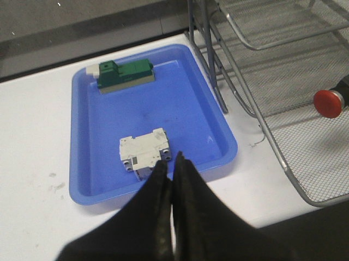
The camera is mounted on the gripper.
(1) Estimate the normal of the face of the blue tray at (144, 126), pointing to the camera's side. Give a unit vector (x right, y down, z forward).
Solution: [-0.14, -0.62, -0.77]
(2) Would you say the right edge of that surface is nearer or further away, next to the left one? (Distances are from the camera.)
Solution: Nearer.
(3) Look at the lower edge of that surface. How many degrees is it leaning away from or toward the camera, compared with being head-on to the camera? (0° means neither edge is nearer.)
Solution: 40 degrees toward the camera.
